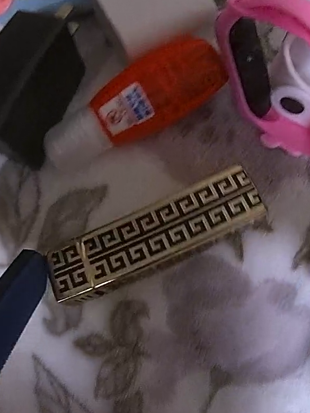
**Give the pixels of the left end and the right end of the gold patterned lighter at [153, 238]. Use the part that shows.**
[48, 283] and [256, 188]

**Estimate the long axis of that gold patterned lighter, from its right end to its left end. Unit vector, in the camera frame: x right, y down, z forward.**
[-0.90, 0.43, 0.05]

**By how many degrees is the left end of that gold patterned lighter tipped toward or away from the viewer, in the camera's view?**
6° away

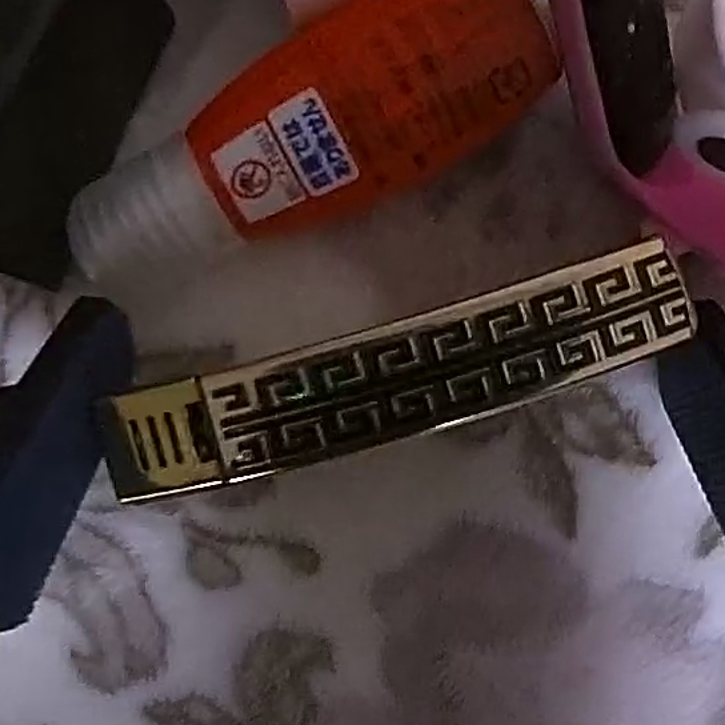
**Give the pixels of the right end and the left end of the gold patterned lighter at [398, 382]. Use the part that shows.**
[684, 283] and [105, 455]

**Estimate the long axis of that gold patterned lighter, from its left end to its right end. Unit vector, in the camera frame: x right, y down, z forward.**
[0.96, -0.29, -0.03]

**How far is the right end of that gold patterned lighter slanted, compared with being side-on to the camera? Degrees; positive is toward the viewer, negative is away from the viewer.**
0

